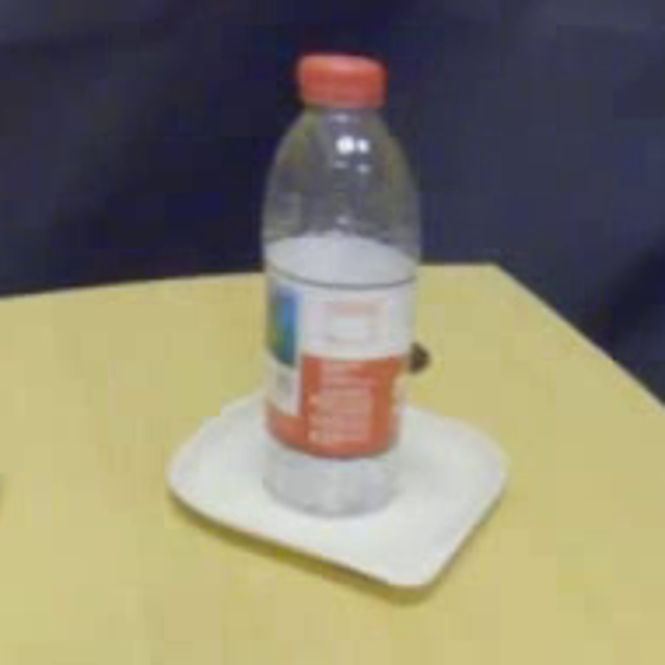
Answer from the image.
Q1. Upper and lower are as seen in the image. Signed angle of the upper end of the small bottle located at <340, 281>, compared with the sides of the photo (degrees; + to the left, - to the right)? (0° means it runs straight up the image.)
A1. 0

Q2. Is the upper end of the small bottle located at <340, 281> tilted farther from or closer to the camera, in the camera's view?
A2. closer

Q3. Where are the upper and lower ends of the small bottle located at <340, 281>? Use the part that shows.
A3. <334, 55> and <330, 514>

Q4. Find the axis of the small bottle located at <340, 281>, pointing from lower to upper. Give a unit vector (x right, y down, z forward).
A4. x=0.05, y=-0.96, z=-0.27

